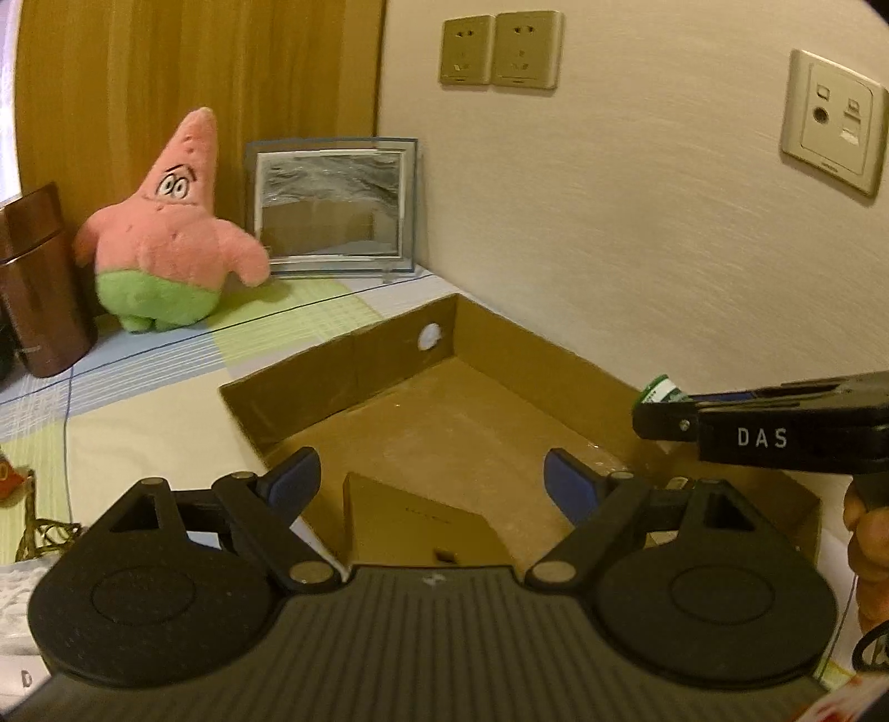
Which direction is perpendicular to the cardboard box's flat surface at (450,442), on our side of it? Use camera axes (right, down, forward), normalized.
x=0.08, y=-0.81, z=-0.59
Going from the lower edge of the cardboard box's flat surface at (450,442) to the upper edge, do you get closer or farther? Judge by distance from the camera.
farther
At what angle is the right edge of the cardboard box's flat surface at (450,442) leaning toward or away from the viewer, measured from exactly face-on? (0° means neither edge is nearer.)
away by 7 degrees
